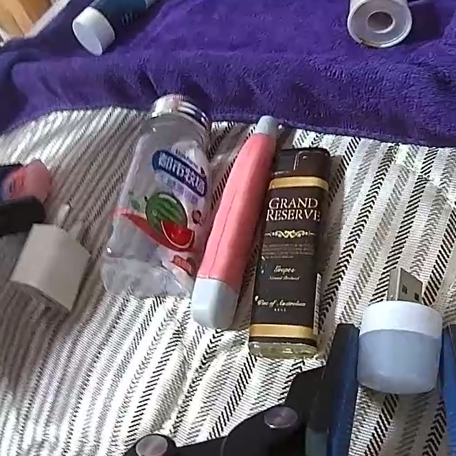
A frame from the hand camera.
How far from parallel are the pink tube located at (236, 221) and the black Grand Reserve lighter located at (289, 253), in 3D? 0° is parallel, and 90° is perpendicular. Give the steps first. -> Ends: lower (210, 328); upper (269, 116)
Axis, upper to lower (right, down, forward): [-0.26, 0.88, -0.41]
Other ends: upper (306, 146); lower (277, 360)
Other axis, lower to upper: [0.20, -0.87, 0.44]
Result: 4°
